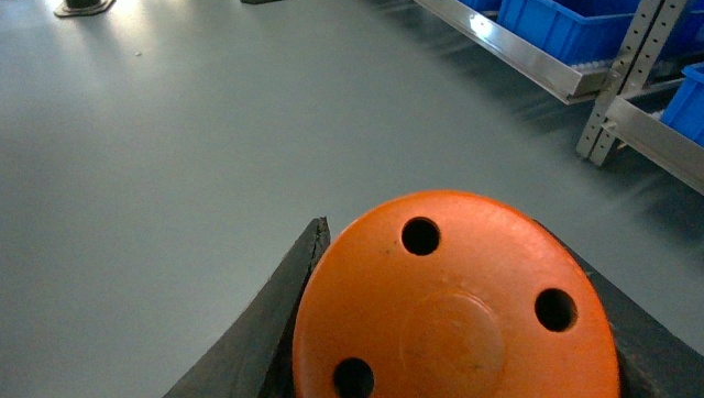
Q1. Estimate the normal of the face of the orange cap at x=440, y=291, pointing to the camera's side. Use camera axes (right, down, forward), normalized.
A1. [-0.10, -0.22, -0.97]

